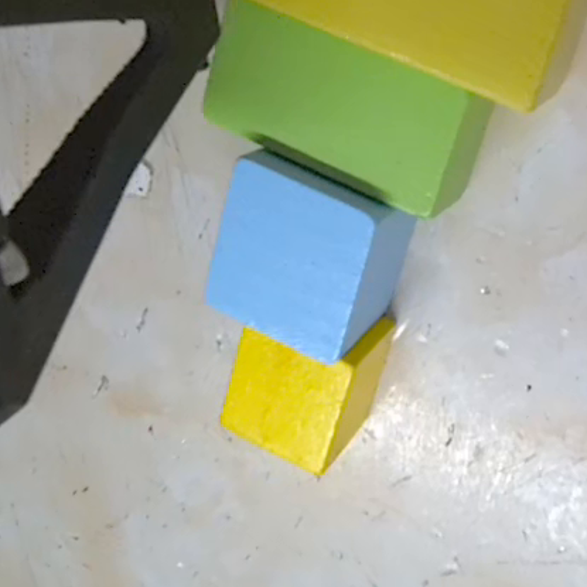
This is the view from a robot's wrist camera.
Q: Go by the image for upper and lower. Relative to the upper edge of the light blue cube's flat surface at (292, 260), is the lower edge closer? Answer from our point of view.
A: No
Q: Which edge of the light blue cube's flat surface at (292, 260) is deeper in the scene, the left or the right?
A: Left
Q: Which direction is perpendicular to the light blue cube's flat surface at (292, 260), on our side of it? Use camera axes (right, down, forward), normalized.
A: x=-0.43, y=0.26, z=-0.87
